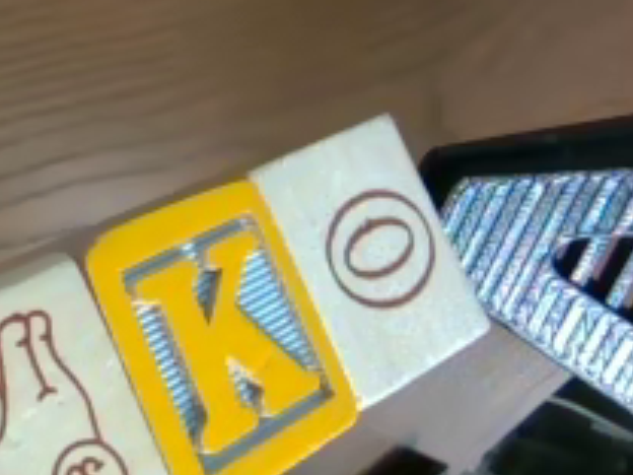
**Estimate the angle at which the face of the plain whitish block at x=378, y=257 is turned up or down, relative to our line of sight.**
Up by 12 deg.

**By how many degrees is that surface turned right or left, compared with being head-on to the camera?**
Right by 49 deg.

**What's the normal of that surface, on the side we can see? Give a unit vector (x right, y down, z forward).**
x=0.71, y=-0.15, z=-0.69

